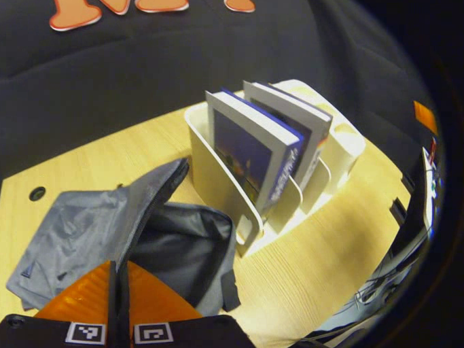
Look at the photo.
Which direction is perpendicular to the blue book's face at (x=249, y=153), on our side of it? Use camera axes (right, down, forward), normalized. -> [-0.81, 0.35, -0.48]
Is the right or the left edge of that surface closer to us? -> The right edge.
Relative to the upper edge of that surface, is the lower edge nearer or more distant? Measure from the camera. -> More distant.
